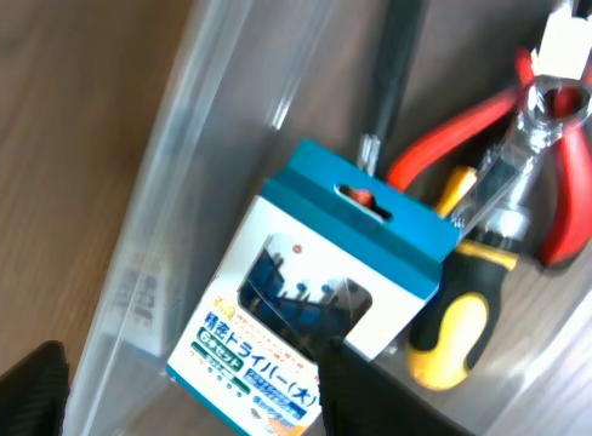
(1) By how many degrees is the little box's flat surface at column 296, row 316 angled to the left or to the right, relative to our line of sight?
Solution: 17° to the left.
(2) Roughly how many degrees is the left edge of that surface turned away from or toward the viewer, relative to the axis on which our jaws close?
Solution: 27° away from the viewer.
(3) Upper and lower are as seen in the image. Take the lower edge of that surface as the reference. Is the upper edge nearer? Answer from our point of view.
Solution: Yes.
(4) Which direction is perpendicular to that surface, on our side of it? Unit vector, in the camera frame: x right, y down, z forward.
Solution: (-0.25, 0.25, -0.93)
